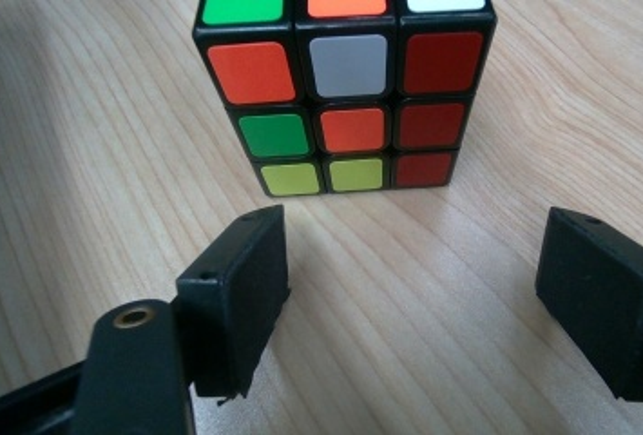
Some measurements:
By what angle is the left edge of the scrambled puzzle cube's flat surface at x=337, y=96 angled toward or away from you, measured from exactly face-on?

toward by 2°

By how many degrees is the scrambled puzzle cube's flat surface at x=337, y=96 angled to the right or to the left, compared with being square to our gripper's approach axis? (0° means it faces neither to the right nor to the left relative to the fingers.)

right by 6°

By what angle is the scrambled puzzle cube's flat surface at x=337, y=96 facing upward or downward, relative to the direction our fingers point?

down by 43°

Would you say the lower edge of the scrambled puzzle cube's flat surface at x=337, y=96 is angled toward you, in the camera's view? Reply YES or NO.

NO

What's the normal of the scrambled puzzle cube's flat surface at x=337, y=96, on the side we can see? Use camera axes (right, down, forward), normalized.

[0.01, 0.87, -0.50]

